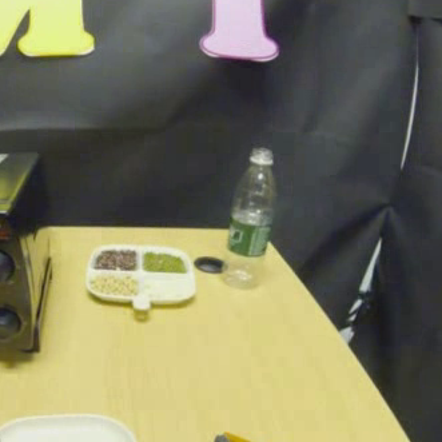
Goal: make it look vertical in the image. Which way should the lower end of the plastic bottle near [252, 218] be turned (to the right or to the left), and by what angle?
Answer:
Turn it right by 9°.
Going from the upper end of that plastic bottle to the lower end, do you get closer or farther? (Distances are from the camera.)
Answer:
Farther.
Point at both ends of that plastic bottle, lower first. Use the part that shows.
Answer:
[240, 287] and [261, 148]
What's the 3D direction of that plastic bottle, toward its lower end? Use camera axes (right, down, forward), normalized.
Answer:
(-0.12, 0.97, 0.22)
